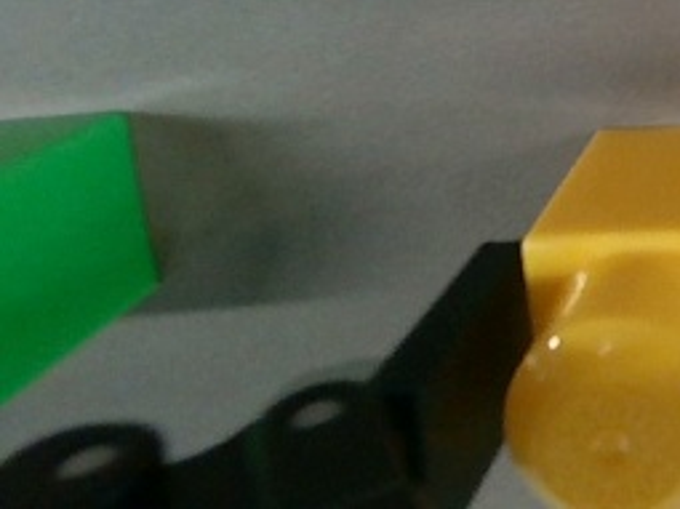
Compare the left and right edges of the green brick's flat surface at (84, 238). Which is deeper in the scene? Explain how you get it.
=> Normal (right, down, forward): x=0.88, y=-0.05, z=-0.47
Result: the right edge
